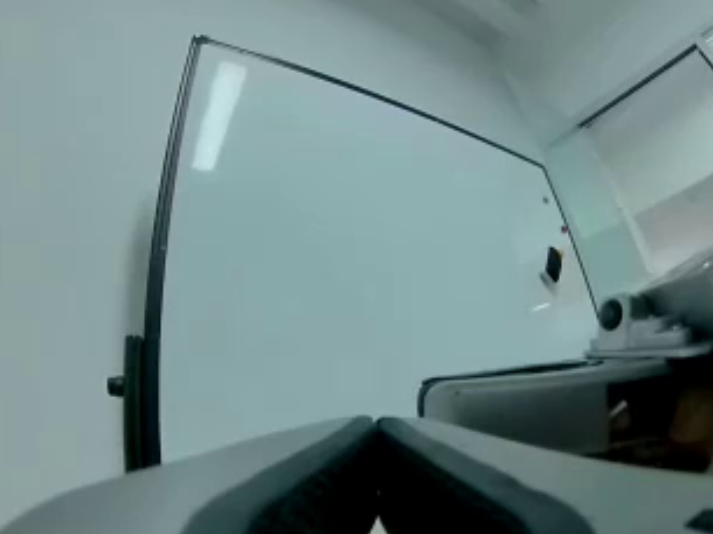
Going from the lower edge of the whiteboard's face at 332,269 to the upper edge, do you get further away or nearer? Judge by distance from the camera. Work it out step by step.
Normal (right, down, forward): [0.49, -0.33, -0.80]
Result: Further away.
